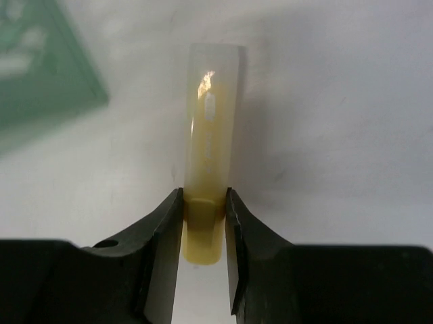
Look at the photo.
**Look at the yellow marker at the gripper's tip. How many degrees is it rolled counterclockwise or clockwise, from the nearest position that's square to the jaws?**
clockwise by 5°

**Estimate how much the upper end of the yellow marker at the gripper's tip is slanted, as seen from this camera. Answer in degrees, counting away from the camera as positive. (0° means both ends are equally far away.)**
-9

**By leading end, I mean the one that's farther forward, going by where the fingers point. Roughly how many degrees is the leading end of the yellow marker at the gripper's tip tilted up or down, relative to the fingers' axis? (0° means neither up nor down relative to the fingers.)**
up by 49°

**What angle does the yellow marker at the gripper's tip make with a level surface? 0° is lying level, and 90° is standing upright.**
13°

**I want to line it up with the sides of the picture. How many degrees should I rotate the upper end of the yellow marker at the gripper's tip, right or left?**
turn it left by 4°

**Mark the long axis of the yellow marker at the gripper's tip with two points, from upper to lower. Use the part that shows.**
[216, 43] and [200, 264]

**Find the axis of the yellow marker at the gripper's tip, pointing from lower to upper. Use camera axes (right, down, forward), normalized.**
[0.07, -0.99, -0.15]

